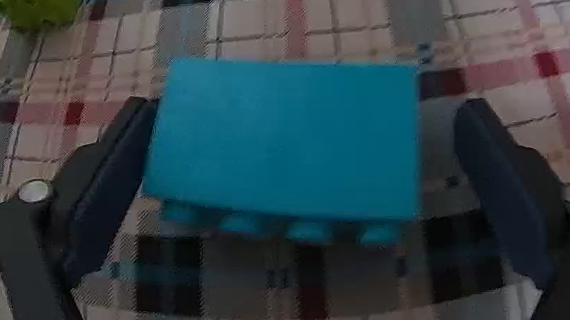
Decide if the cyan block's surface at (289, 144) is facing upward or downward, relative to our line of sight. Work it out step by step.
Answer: Normal (right, down, forward): x=-0.15, y=-0.24, z=-0.96
Result: upward
